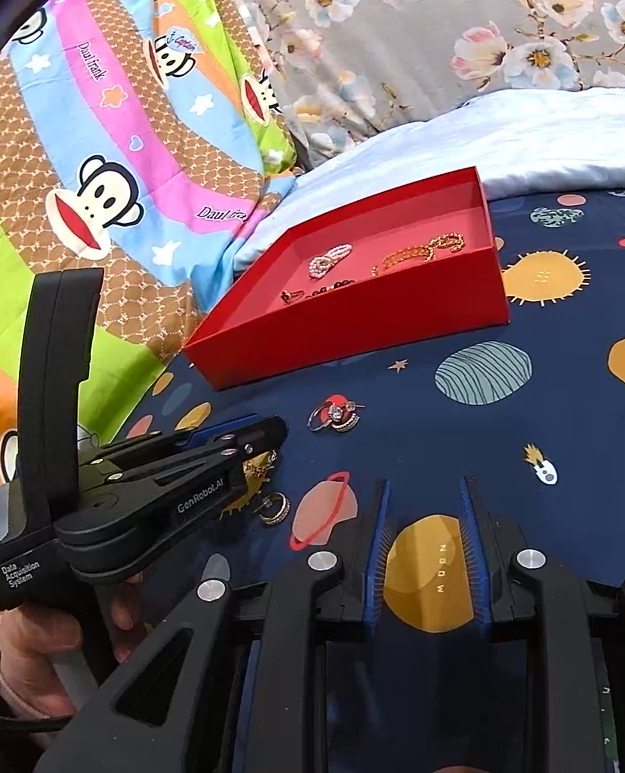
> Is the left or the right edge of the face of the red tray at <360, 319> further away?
Left.
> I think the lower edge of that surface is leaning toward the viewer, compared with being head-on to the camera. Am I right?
Nope.
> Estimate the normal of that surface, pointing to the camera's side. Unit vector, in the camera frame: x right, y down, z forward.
(-0.26, 0.73, -0.63)
